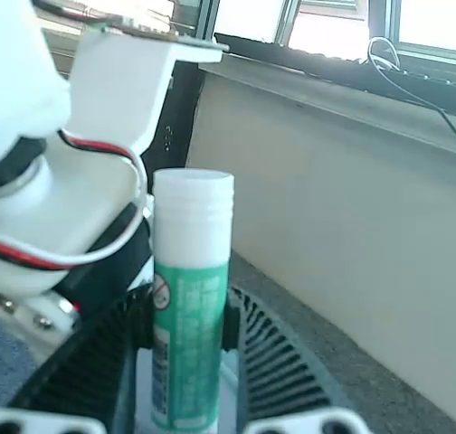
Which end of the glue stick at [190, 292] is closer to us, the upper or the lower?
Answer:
Upper.
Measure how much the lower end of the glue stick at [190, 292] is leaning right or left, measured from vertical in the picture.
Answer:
Left by 4 deg.
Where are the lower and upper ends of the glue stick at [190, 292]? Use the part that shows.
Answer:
[180, 433] and [198, 169]
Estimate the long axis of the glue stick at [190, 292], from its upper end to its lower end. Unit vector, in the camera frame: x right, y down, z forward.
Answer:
[-0.08, 0.97, 0.22]
